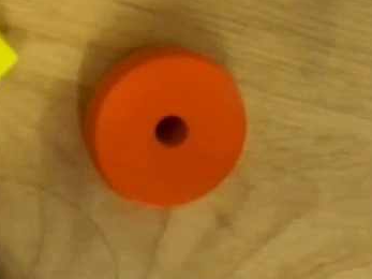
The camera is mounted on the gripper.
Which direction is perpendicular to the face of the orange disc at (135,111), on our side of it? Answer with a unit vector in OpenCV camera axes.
[0.28, 0.31, -0.91]
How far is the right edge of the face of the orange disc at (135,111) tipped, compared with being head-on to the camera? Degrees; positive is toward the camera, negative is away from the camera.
-13
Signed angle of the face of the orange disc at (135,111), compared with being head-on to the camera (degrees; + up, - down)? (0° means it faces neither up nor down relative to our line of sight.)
-16
